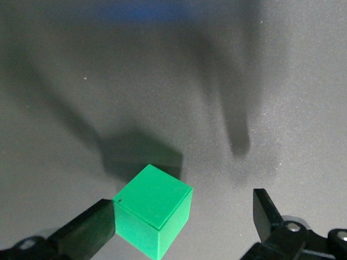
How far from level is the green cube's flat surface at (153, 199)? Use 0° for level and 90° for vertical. 87 degrees.
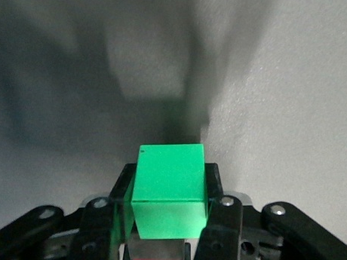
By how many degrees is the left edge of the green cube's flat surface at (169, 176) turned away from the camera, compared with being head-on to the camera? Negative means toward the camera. 2
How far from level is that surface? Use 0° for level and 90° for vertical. 89 degrees.
